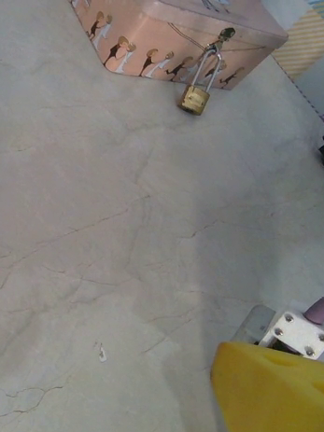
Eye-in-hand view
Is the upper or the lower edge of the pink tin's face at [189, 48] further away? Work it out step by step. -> Normal (right, down, forward): (0.39, 0.88, -0.26)
Result: Lower
